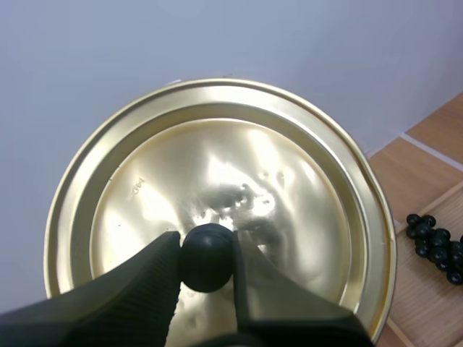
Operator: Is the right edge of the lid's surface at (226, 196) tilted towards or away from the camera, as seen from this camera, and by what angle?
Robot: 6 degrees towards the camera.
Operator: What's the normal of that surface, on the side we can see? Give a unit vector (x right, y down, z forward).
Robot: (-0.09, -0.11, -0.99)
